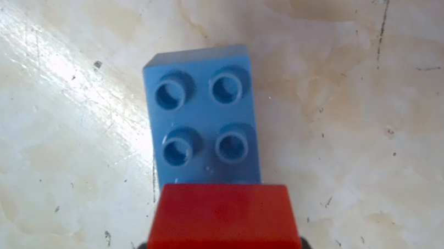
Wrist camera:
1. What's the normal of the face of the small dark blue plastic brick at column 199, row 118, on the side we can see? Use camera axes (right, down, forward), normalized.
x=0.00, y=0.30, z=-0.96
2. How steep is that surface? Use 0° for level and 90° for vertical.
1 degree
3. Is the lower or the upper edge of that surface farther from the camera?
The lower edge
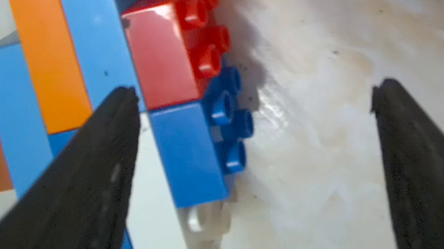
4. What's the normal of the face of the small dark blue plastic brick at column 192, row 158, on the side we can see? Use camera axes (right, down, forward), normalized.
x=-0.25, y=0.53, z=-0.81
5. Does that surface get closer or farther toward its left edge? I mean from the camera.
Farther
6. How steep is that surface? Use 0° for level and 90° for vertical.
1 degree
